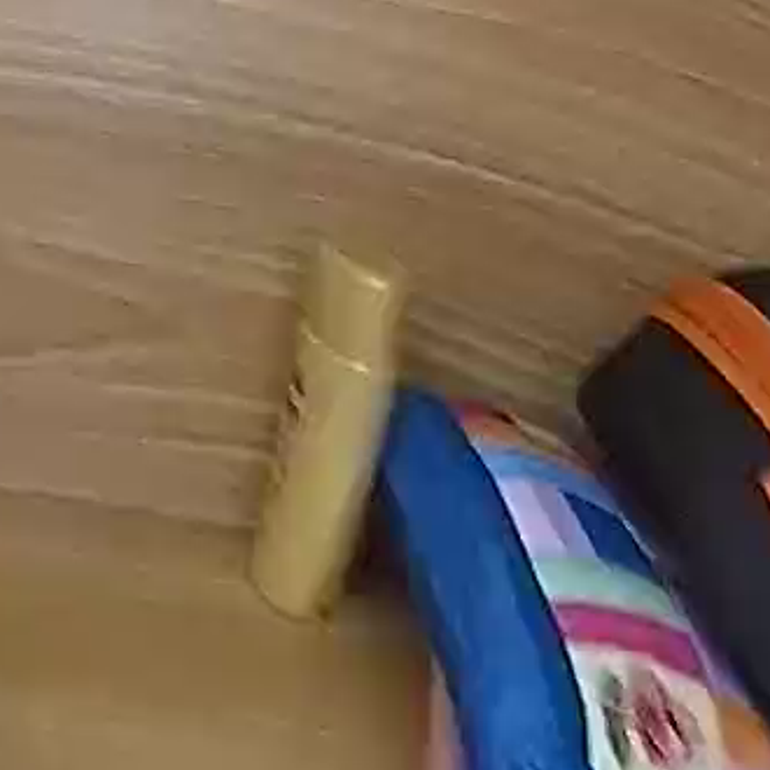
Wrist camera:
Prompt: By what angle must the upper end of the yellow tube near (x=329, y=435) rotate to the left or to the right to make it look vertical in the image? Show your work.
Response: Ends: upper (x=362, y=253); lower (x=288, y=616)
Result: turn it to the left by 12°

